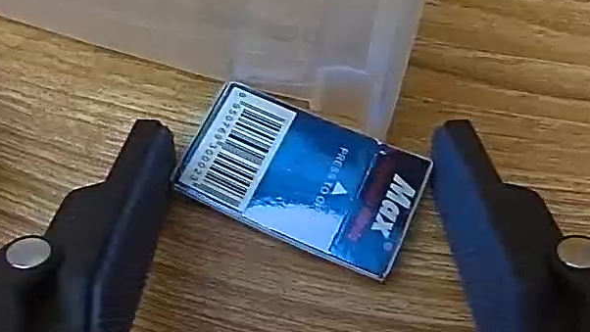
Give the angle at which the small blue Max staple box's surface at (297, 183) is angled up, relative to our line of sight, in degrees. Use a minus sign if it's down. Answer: 15
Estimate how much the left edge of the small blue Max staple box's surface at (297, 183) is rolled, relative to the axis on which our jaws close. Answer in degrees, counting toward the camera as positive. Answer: -2
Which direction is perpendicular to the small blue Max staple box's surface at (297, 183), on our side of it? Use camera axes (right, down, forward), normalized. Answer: (-0.04, -0.29, -0.96)
